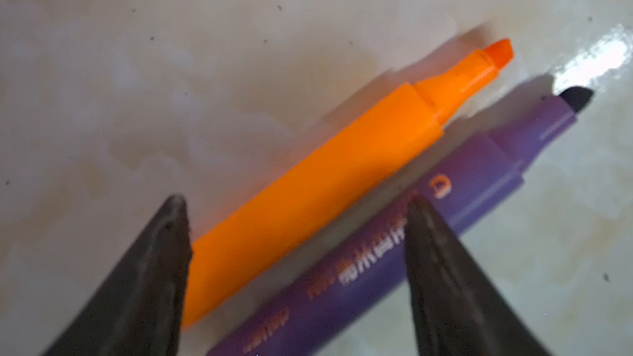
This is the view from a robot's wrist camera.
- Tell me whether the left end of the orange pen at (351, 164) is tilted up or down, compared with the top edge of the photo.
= down
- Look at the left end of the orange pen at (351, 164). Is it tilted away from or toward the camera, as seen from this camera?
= away
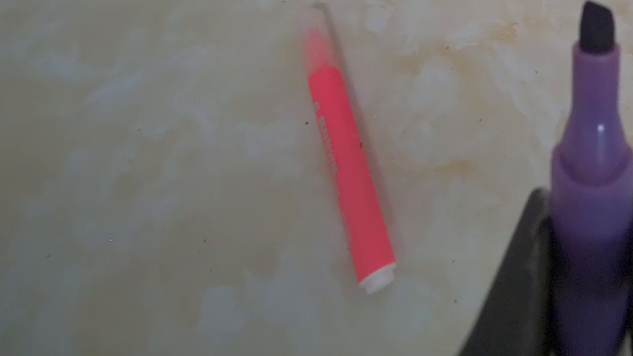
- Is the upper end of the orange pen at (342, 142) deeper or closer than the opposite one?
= deeper
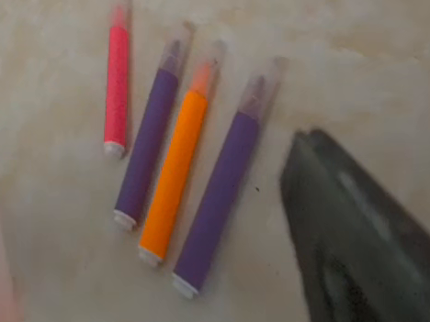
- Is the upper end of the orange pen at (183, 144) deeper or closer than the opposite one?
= deeper
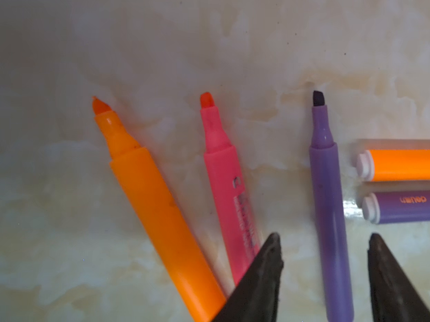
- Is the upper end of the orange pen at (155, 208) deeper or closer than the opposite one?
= closer
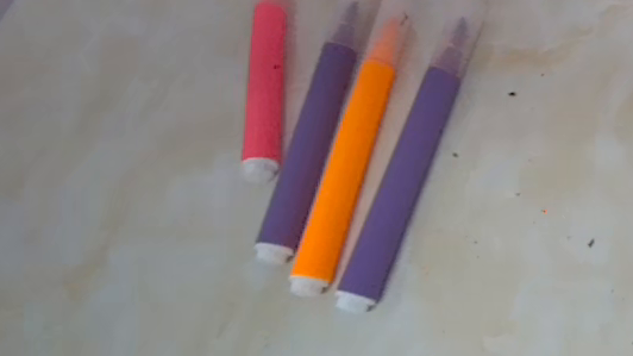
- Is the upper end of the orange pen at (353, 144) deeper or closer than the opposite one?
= deeper
